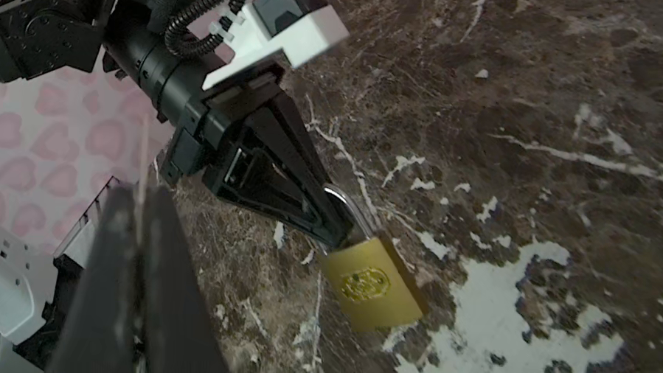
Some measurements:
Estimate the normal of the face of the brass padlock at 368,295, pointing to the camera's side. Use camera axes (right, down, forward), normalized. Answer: x=-0.42, y=0.31, z=-0.85
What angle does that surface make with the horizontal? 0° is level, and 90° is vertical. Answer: 46°
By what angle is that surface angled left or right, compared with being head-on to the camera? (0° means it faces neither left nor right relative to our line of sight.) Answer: 26° left
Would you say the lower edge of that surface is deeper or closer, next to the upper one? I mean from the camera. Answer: Deeper
